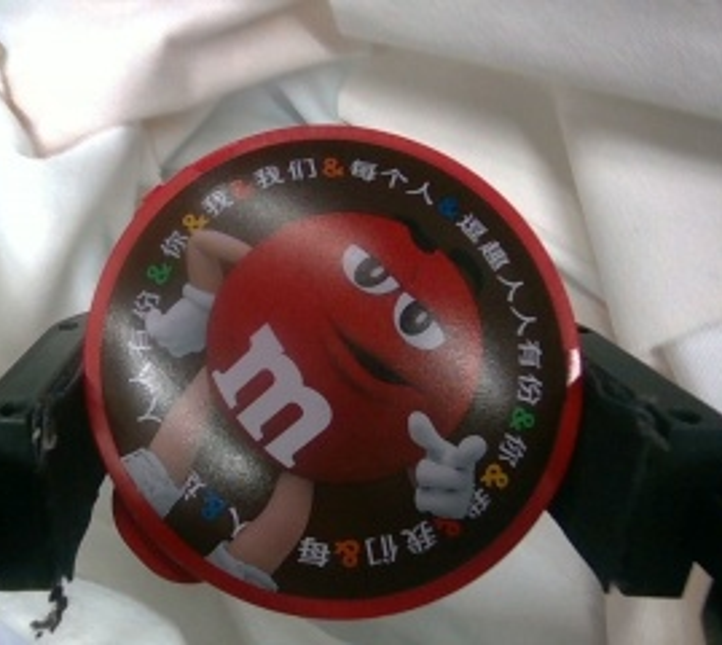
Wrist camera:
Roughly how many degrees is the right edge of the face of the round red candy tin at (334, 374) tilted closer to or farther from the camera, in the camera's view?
farther from the camera by 7°
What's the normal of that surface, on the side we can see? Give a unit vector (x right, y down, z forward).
[0.16, -0.16, -0.97]
